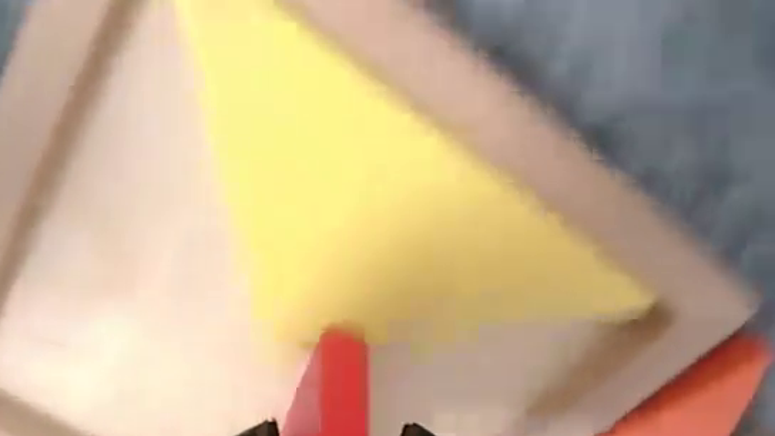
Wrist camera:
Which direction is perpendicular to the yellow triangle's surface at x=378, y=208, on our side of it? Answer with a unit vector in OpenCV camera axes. (-0.04, 0.43, -0.90)
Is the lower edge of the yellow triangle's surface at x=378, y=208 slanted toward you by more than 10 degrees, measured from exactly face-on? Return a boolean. false
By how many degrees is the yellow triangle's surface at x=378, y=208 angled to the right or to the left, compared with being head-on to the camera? 3 degrees left
